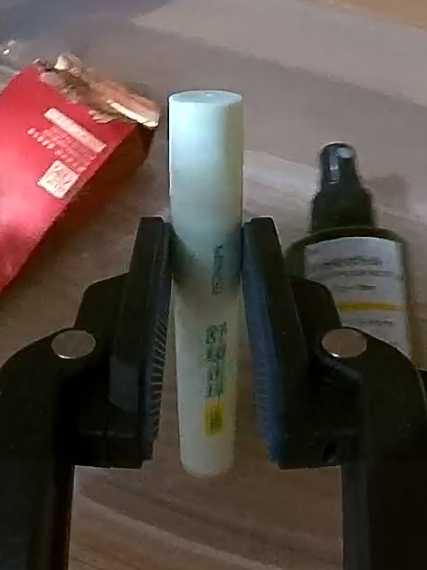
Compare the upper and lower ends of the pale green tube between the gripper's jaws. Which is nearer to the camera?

Upper.

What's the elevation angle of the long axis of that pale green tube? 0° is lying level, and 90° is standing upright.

54°.

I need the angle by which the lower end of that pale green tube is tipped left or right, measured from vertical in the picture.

1° right.

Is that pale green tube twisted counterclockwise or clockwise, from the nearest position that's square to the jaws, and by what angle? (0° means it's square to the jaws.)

1° counterclockwise.

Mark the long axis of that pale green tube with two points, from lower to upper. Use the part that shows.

(209, 476) and (203, 90)

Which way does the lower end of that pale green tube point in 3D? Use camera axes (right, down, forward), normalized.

(0.01, 0.88, 0.48)

